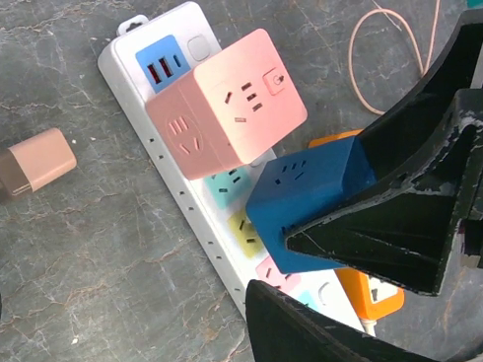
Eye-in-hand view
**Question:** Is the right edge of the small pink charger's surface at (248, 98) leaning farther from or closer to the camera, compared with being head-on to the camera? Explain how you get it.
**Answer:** Normal (right, down, forward): (0.62, -0.11, -0.78)
Result: farther

